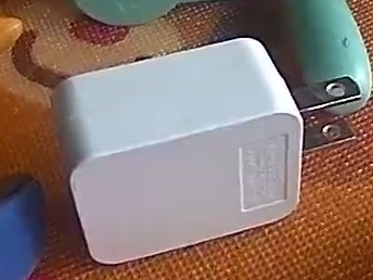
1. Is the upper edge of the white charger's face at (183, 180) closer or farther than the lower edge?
Closer.
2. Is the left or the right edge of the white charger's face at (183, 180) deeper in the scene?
The right edge.
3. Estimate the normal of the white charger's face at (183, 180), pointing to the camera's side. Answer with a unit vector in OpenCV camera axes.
(0.25, 0.63, -0.73)
